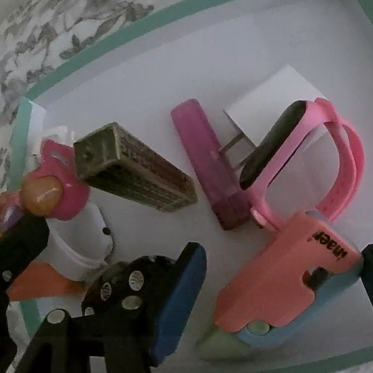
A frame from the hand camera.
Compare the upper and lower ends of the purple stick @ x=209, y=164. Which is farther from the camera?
Upper.

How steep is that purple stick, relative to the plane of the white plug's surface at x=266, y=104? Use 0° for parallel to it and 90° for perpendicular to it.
2°.

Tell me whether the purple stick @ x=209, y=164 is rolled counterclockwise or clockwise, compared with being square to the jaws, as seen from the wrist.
Counterclockwise.

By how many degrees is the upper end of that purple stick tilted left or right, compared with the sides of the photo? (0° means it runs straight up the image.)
Left by 27°.

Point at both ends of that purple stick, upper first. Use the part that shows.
x=180, y=103 and x=241, y=225

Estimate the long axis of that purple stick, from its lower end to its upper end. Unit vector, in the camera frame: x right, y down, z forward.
[-0.39, -0.84, 0.38]

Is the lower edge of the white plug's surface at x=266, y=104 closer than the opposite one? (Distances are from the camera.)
Yes.

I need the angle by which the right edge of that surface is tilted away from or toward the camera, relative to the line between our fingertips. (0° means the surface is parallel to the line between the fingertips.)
Toward by 6°.

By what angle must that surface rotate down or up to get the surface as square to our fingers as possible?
Turn it down by 28°.

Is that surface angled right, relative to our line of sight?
No.

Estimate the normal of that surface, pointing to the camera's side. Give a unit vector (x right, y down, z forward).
[-0.41, -0.18, -0.89]

